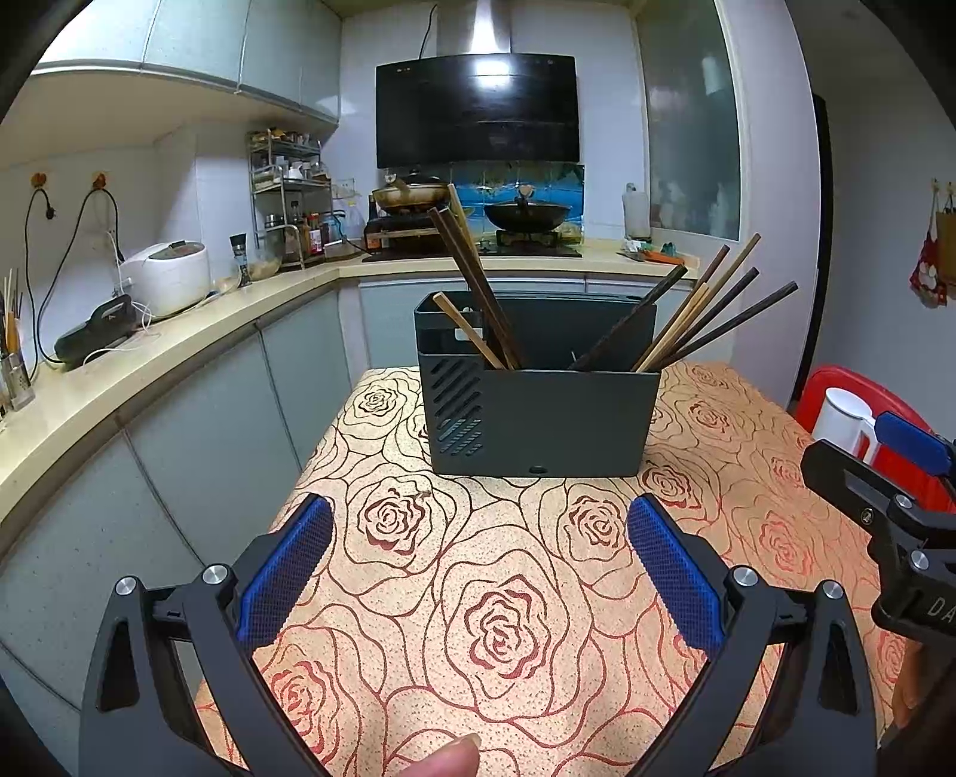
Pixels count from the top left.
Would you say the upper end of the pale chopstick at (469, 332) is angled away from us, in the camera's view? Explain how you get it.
Ends: upper (435, 293); lower (502, 371)
Axis, lower to upper (right, down, forward): x=-0.58, y=-0.63, z=-0.52
Result: no
